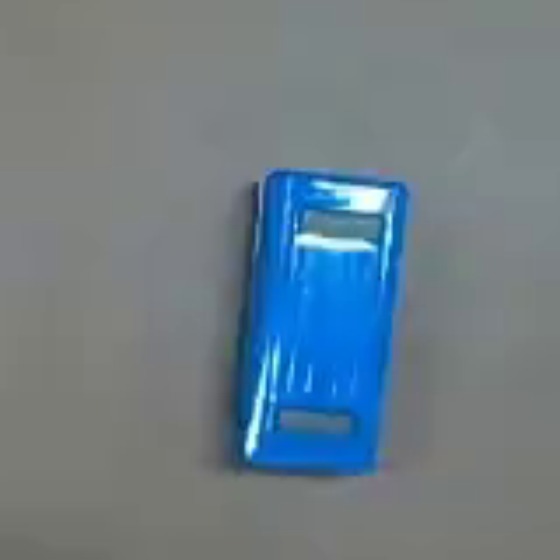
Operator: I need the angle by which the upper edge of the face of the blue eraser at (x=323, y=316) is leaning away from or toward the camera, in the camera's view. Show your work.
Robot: Normal (right, down, forward): x=0.17, y=-0.03, z=-0.99
Result: 0 degrees
